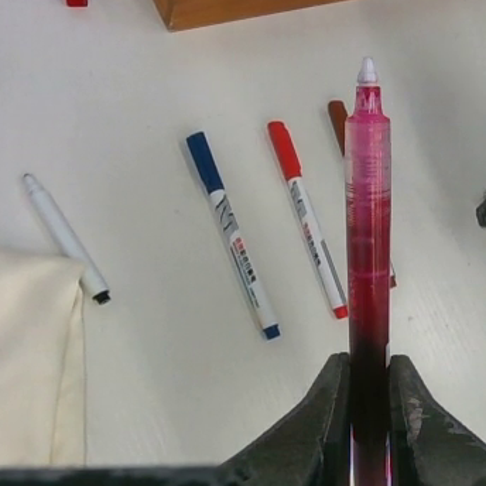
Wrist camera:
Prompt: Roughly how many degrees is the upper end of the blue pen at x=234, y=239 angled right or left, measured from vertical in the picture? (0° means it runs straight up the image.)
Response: left by 21°

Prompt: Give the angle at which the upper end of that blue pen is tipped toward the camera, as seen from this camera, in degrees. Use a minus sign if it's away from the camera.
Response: -14

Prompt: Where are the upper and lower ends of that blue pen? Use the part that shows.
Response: x=194, y=133 and x=273, y=338

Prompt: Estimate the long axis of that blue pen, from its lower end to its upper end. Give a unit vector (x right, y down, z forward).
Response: [-0.34, -0.92, 0.22]

